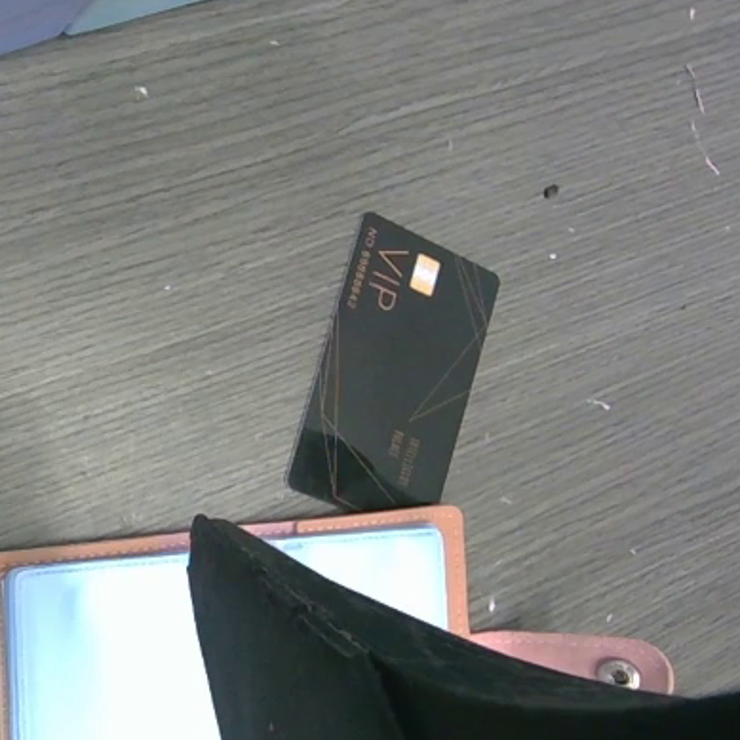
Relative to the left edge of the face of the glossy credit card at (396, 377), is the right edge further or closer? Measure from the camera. Further.
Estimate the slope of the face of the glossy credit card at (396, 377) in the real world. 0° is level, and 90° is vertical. 0 degrees.
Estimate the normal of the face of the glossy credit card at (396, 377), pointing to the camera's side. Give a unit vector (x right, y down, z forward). x=0.65, y=-0.06, z=-0.76
